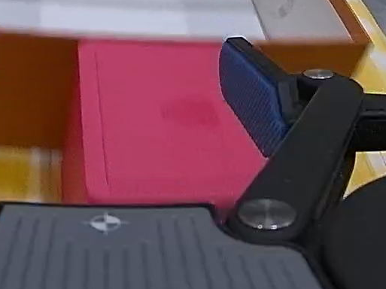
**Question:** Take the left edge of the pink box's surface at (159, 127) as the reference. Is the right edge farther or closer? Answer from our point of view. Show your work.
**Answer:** Normal (right, down, forward): (0.24, -0.61, -0.76)
Result: farther

